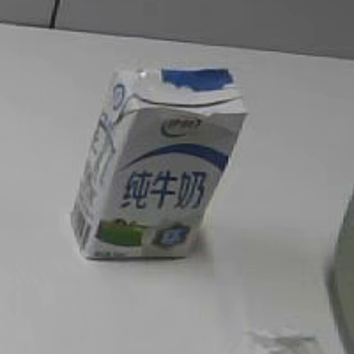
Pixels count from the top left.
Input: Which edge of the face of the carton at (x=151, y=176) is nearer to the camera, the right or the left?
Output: left
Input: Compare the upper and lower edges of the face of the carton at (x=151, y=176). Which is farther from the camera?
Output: lower
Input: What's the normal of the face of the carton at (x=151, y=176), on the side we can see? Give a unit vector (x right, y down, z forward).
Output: [0.30, 0.62, -0.72]
